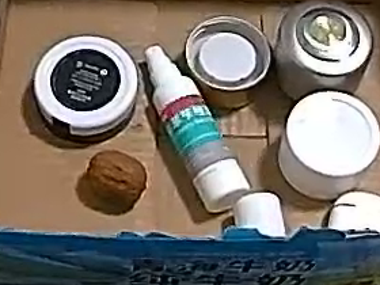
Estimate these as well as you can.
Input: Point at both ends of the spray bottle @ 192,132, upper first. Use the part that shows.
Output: 147,48 and 238,217
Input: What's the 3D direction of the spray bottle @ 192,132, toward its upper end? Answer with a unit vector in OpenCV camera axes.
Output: (-0.42, -0.80, 0.43)
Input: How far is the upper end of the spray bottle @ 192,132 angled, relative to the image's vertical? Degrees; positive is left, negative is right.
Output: 28
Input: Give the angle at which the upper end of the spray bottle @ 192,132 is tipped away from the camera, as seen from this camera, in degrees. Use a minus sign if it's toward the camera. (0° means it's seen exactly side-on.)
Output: 27
